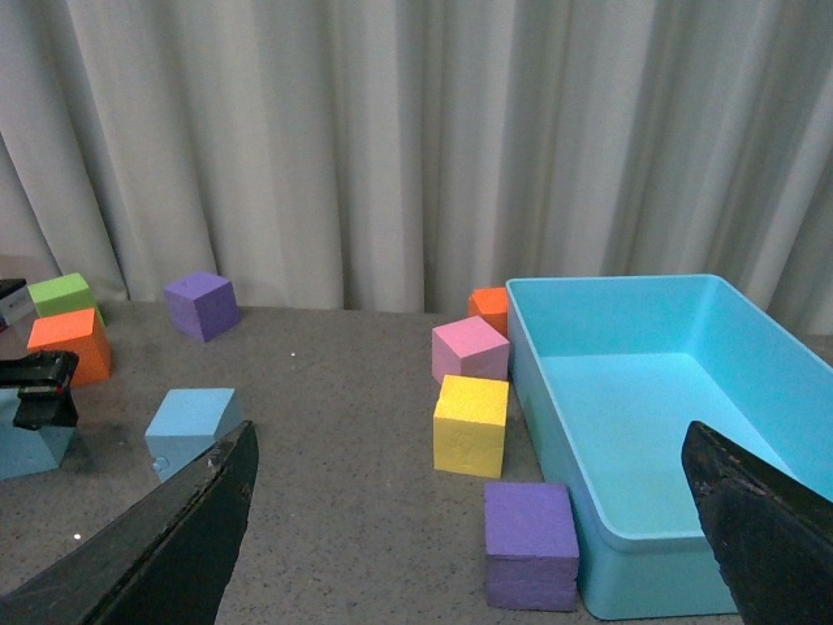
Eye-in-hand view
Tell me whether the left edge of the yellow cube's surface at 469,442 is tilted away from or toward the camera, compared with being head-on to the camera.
Away
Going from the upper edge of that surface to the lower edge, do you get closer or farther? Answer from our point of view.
Farther
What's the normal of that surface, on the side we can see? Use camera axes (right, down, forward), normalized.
x=-0.22, y=0.49, z=-0.84
